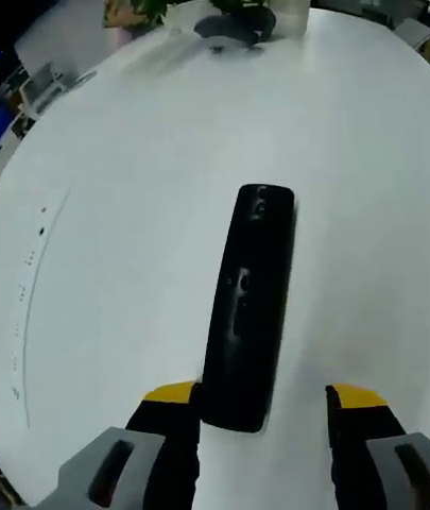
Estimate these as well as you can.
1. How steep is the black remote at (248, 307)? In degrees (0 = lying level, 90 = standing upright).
1°
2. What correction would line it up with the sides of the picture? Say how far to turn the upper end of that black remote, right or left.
Turn it 7° left
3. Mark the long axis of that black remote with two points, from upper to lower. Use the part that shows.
(265, 184) and (235, 430)
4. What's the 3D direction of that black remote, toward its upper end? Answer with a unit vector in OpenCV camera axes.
(0.17, -0.94, 0.30)
